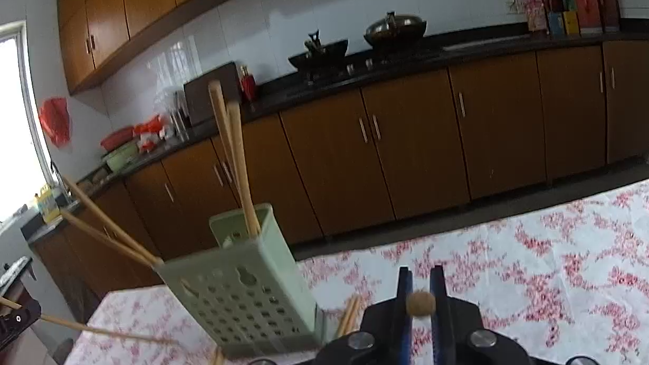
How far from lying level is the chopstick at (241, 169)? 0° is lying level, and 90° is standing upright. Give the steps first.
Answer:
Ends: upper (232, 101); lower (254, 237)
Axis, lower to upper (right, down, forward): [0.03, -0.75, -0.67]
Up: [-0.31, -0.88, -0.35]
Result: 62 deg
